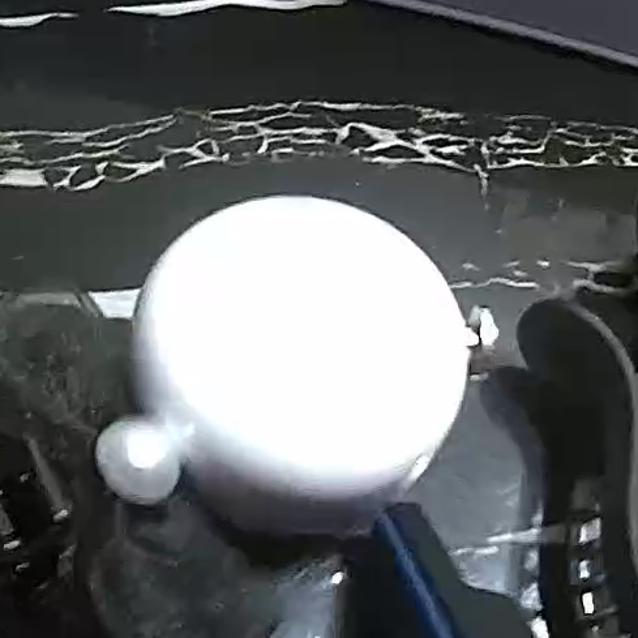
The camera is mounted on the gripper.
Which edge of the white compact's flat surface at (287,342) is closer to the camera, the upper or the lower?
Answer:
Lower
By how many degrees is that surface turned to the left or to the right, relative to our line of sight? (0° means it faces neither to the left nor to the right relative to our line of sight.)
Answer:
Right by 9 deg
